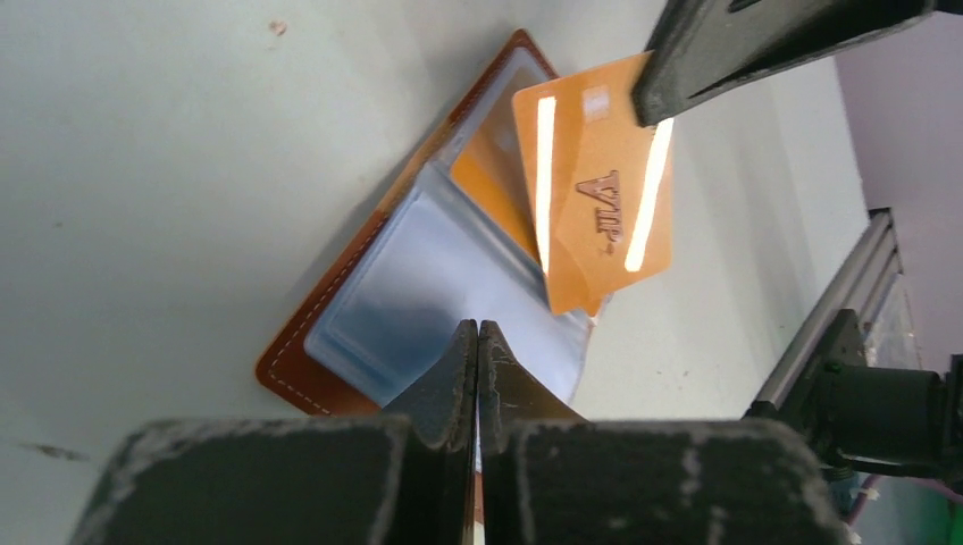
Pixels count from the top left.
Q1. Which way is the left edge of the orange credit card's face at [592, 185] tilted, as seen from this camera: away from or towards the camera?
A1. towards

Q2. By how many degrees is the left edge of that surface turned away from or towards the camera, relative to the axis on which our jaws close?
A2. 18° towards

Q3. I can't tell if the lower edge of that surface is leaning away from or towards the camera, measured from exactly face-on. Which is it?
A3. away

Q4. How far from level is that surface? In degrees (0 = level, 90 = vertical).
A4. 36°

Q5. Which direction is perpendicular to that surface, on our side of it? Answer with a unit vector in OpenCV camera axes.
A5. (0.31, 0.46, -0.83)

